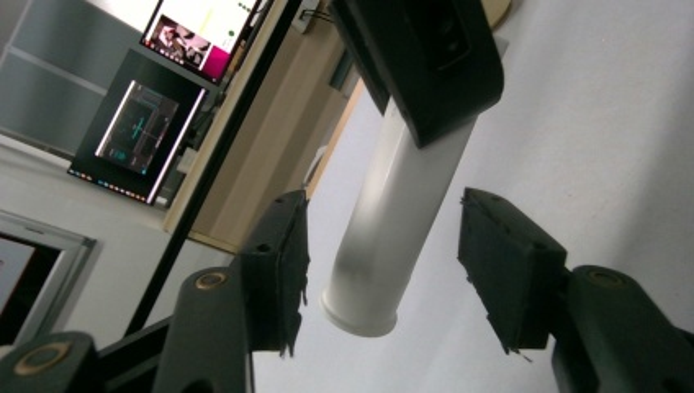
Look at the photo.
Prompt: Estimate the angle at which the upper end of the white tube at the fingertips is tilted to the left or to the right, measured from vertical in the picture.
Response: 21° right

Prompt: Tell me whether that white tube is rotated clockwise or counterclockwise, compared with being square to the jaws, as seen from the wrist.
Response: CW

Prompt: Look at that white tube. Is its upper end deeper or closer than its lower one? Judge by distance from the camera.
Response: closer

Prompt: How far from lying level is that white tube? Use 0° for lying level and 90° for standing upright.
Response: 13°

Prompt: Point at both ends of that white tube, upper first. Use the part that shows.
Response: (433, 107) and (348, 331)

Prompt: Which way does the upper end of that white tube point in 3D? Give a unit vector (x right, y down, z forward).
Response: (0.31, -0.92, -0.26)

